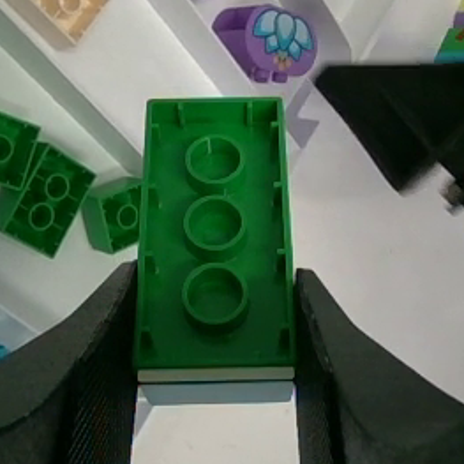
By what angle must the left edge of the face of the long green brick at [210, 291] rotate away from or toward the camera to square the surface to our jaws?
turn it 2 deg away from the camera
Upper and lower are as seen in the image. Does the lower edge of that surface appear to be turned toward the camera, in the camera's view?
yes
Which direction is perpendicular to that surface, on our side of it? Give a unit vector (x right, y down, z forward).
[0.02, -0.57, -0.82]
